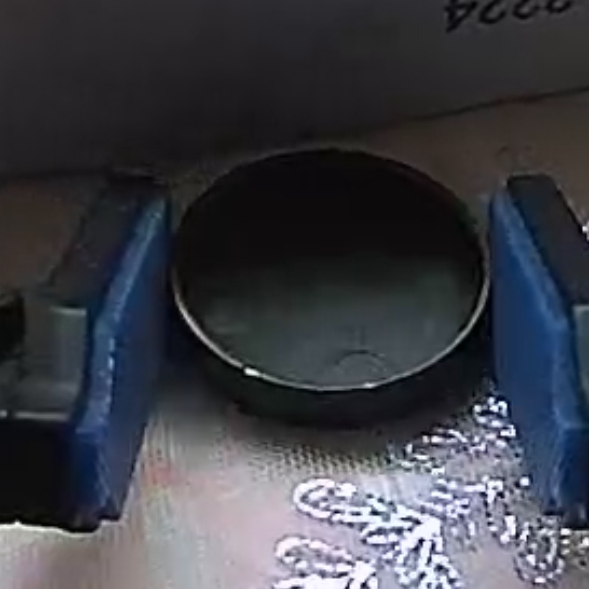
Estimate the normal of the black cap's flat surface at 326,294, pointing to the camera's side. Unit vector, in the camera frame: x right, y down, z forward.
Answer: [-0.01, -0.65, -0.76]
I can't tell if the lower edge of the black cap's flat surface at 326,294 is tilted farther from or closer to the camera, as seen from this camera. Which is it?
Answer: Closer
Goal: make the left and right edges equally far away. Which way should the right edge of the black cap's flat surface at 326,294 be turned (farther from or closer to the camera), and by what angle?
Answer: 0°
